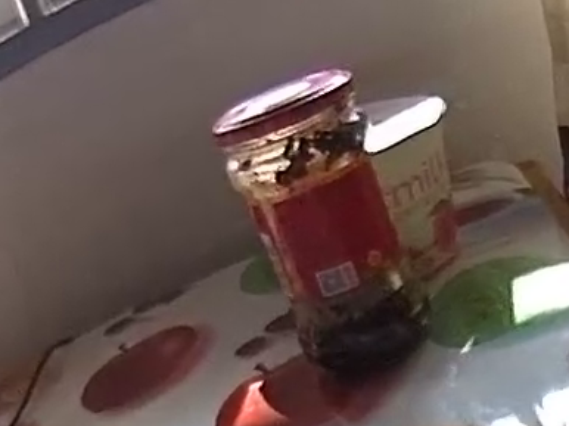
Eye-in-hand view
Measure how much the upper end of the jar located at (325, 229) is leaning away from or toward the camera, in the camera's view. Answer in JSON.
{"direction": "toward", "degrees": 17}

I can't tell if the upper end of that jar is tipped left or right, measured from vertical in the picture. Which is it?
left

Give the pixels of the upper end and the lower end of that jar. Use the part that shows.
(269, 89) and (384, 369)

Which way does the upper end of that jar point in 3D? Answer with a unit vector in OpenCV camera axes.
(-0.40, -0.89, -0.25)

